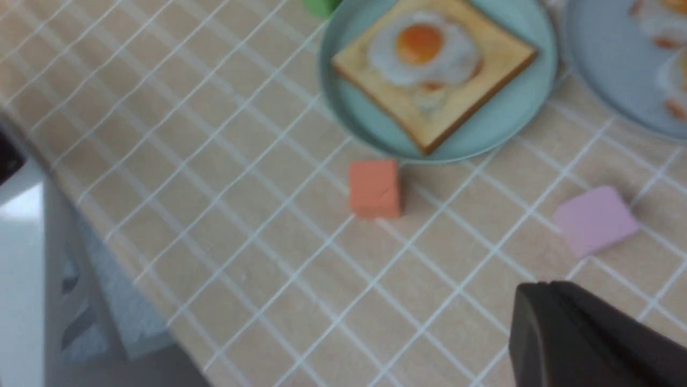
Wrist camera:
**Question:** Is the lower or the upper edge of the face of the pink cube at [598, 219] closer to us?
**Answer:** the lower edge

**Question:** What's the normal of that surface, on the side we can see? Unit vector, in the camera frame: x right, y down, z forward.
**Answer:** [-0.22, -0.32, -0.92]

